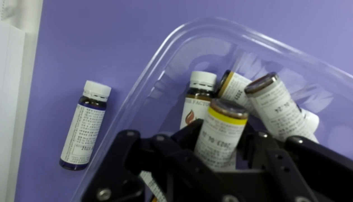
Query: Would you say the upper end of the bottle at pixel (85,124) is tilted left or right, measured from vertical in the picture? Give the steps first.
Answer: Ends: upper (99,83); lower (71,169)
Result: right
